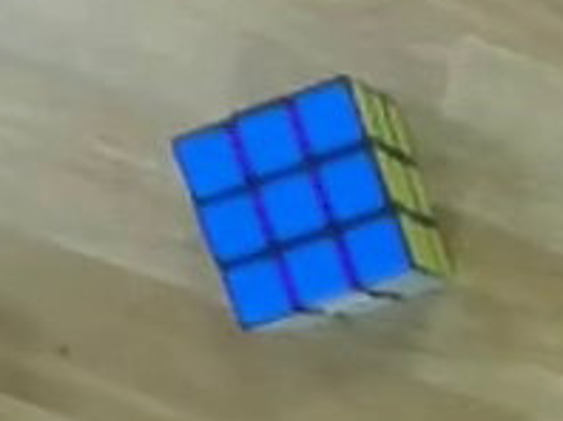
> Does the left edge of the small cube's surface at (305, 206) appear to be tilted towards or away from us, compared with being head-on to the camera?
away
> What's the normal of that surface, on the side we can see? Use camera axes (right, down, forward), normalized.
(-0.26, 0.01, -0.96)
